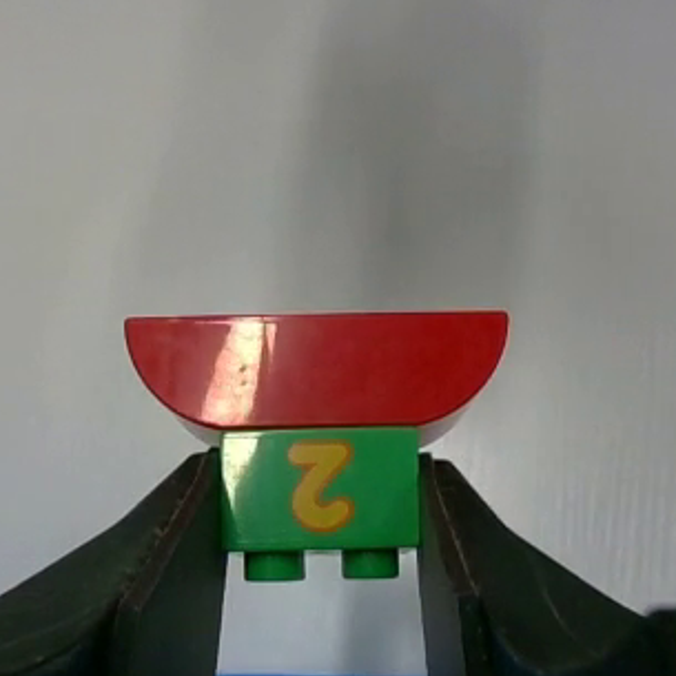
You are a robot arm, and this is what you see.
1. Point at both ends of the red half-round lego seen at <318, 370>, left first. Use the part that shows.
<127, 368> and <506, 372>
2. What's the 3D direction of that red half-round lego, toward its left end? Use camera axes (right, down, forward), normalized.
(-1.00, -0.01, 0.00)
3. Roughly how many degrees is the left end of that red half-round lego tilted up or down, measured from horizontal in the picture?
1° up
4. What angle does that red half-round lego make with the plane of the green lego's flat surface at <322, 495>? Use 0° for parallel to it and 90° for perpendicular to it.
0°
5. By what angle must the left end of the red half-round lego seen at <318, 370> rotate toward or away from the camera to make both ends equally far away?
Turn it 1° toward the camera
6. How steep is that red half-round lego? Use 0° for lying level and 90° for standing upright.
7°
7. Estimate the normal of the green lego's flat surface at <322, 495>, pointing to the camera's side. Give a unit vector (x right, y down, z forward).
(0.01, -0.19, -0.98)
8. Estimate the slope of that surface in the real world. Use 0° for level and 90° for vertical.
12°
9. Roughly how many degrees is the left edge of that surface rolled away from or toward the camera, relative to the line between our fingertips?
2° toward the camera
